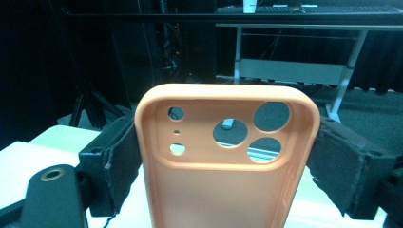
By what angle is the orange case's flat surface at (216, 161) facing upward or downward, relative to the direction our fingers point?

down by 3°

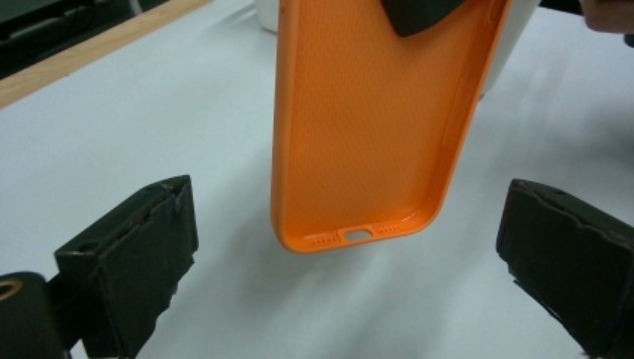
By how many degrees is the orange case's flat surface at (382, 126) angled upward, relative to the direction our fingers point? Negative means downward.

-13

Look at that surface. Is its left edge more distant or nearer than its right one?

nearer

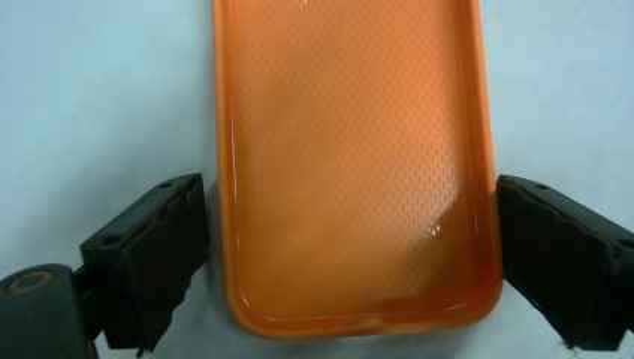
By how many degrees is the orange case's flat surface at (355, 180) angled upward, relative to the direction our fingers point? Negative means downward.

22

